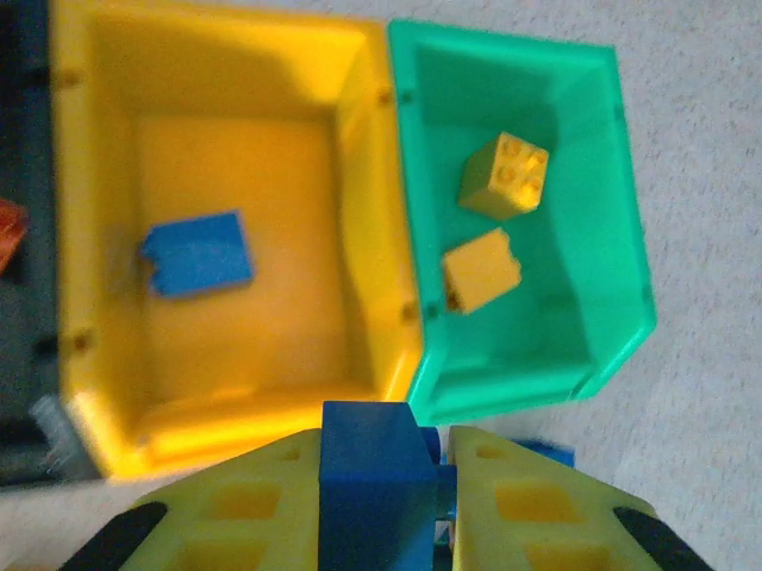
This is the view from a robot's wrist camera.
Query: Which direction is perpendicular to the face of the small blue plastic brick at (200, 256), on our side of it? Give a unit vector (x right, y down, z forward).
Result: (0.31, -0.10, -0.95)
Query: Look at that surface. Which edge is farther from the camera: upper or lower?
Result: upper
